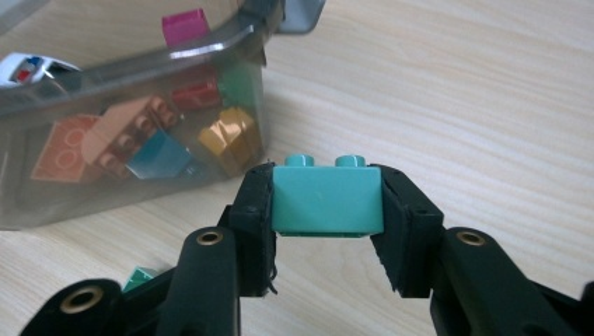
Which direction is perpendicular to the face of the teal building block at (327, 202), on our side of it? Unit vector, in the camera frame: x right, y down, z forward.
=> [-0.02, -0.26, -0.96]
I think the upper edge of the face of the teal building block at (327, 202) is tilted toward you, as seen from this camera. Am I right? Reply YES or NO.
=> NO
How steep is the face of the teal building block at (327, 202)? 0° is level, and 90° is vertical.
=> 8°
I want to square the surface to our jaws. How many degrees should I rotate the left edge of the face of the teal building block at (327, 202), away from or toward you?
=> turn it 2° toward me
